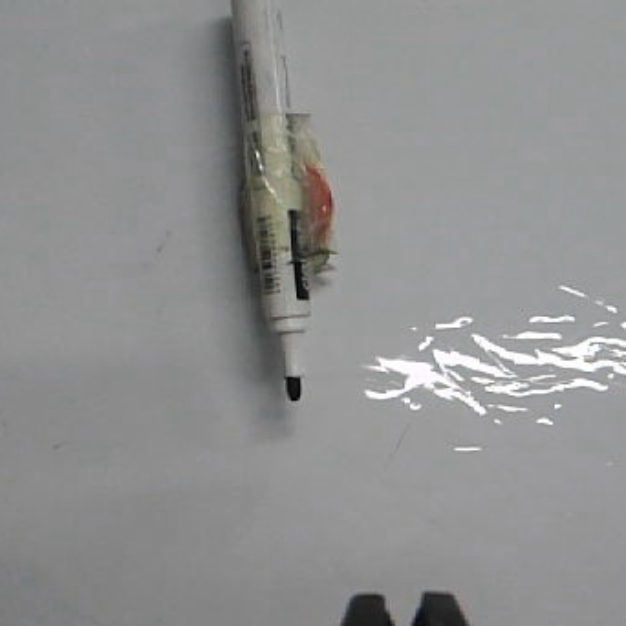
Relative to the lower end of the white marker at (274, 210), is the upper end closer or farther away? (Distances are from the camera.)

Farther away

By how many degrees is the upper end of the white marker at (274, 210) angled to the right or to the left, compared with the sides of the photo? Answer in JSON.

{"direction": "left", "degrees": 7}

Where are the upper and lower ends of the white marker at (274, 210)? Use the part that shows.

(250, 0) and (296, 399)

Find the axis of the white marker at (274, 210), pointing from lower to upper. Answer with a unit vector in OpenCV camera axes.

(-0.11, -0.99, 0.09)

